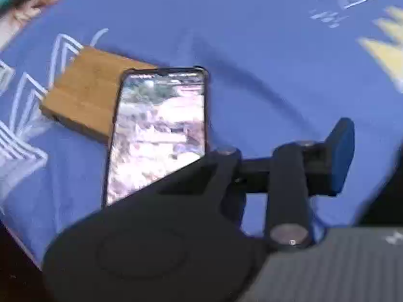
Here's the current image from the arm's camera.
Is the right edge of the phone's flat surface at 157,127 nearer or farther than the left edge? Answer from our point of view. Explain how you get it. Normal (right, down, forward): [-0.15, -0.55, -0.82]
Result: Nearer
